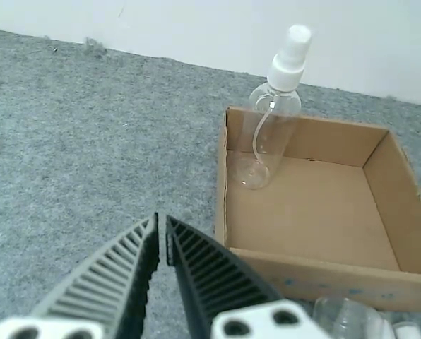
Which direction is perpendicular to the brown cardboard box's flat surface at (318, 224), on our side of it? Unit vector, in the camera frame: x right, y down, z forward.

x=0.12, y=-0.66, z=-0.74

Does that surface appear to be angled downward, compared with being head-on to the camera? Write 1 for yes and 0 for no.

0

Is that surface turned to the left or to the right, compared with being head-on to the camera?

To the right.

